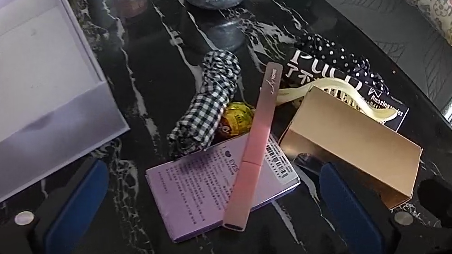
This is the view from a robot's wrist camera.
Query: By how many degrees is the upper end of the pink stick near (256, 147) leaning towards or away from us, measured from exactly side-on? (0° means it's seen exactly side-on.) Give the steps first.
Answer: Ends: upper (275, 63); lower (232, 229)
Axis, lower to upper (right, down, forward): (0.27, -0.80, 0.53)
Result: 33 degrees away
